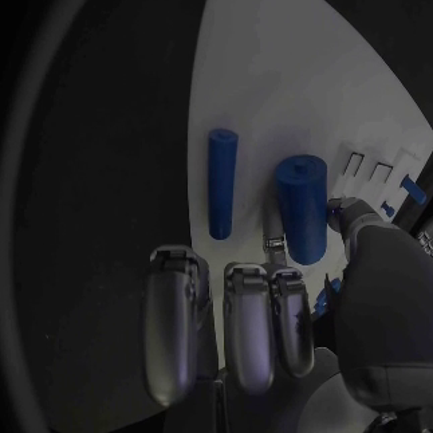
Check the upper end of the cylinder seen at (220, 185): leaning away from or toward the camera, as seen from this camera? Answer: toward
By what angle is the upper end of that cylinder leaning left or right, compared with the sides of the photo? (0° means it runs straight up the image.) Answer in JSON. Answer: {"direction": "right", "degrees": 2}
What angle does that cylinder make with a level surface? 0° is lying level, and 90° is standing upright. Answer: 1°
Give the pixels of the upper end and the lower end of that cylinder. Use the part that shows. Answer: (224, 130) and (219, 239)
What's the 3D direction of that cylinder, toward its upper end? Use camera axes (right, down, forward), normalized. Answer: [-0.01, -0.78, -0.63]
